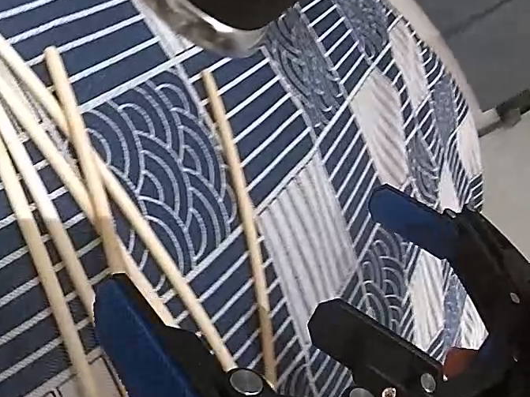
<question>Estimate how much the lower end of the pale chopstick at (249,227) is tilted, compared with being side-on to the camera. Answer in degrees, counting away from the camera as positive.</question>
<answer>4</answer>
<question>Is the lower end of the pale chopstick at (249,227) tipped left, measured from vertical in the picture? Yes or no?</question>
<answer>No.</answer>
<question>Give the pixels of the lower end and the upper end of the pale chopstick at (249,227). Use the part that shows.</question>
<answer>(271,387) and (204,70)</answer>
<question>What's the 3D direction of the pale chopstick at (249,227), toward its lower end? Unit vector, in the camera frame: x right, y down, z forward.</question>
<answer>[0.28, 0.96, 0.02]</answer>
